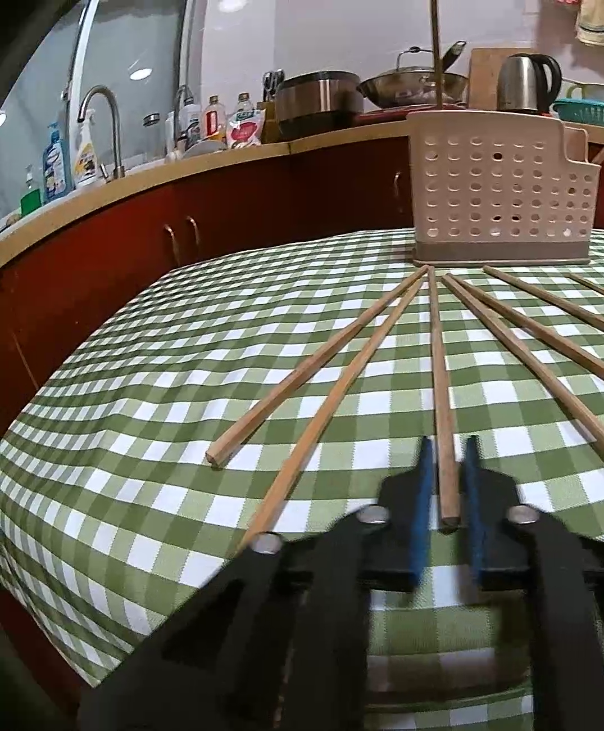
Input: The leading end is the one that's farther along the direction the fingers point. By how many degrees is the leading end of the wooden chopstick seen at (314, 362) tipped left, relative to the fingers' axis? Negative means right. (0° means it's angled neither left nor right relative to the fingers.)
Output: -21
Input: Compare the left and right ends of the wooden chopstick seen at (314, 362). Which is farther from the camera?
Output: The right end.
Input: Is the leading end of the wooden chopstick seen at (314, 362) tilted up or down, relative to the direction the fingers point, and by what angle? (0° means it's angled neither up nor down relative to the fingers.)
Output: 19 degrees up.
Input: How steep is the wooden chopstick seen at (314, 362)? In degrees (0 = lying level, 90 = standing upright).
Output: 0 degrees.
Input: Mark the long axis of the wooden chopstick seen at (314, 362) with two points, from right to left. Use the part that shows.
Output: (427, 268) and (210, 463)
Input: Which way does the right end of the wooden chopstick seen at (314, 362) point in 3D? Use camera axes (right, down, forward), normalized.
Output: (0.63, -0.53, 0.57)
